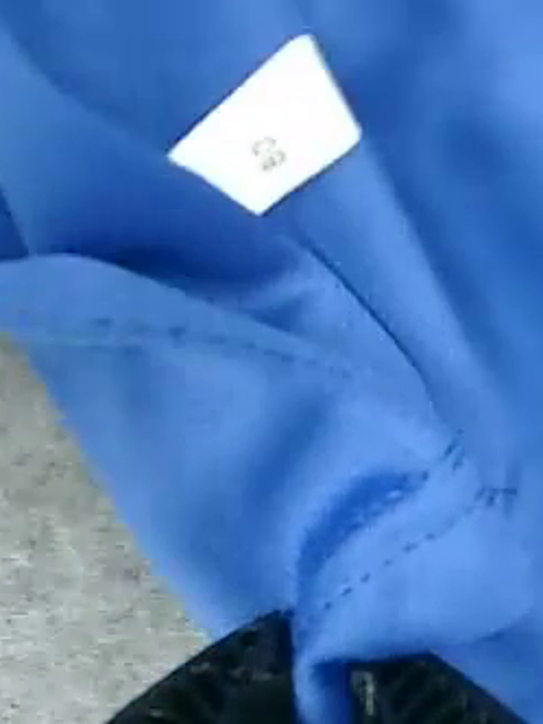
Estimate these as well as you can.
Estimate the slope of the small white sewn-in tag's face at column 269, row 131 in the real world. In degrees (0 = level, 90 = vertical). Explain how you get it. Normal (right, down, forward): x=-0.18, y=0.30, z=-0.94
Up: x=-0.20, y=0.41, z=-0.89
Result: 7°.
